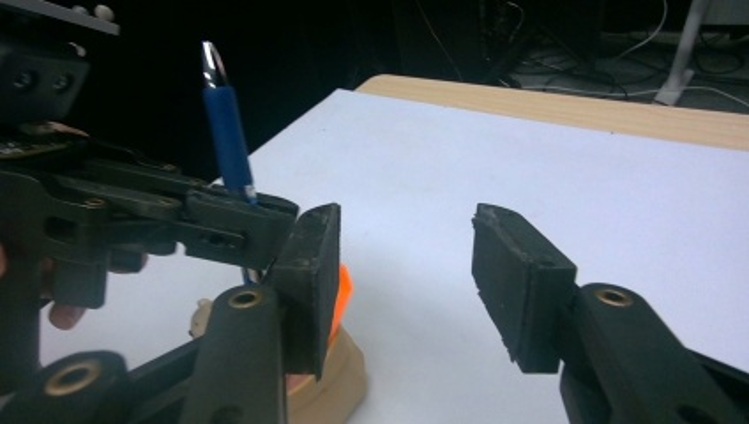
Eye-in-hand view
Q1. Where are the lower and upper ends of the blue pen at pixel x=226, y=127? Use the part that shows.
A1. x=241, y=204 and x=209, y=41

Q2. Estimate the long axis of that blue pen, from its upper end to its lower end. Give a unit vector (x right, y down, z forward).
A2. x=0.09, y=0.95, z=0.29

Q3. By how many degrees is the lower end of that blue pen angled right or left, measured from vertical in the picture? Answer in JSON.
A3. {"direction": "right", "degrees": 11}

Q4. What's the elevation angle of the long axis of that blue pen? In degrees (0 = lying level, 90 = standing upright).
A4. 63 degrees.

